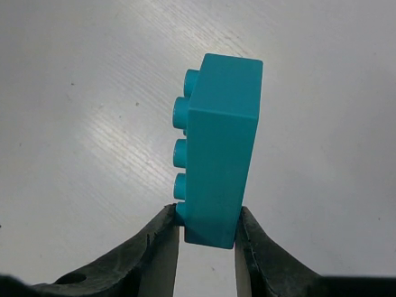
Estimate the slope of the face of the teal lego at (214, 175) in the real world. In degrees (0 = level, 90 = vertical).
40°

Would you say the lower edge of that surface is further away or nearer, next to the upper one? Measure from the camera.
further away

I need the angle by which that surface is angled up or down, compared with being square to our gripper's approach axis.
5° up

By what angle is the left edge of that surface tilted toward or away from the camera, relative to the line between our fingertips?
5° away

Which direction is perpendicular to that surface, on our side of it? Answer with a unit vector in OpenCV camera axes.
[-0.14, 0.66, -0.73]

